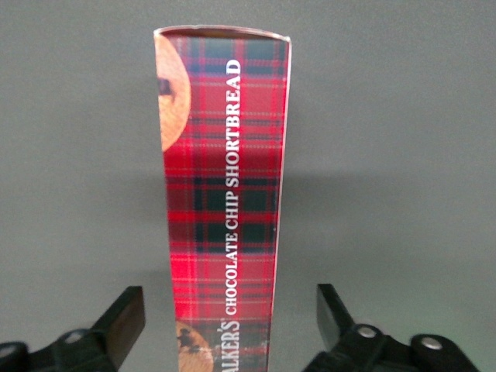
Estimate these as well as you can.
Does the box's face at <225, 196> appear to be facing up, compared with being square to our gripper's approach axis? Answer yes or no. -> No
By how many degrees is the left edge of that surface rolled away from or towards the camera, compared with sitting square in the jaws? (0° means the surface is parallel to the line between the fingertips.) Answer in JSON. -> {"direction": "towards", "degrees": 2}
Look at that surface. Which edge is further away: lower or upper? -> Lower
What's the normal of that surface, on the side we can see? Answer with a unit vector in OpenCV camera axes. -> (0.03, 0.32, -0.95)
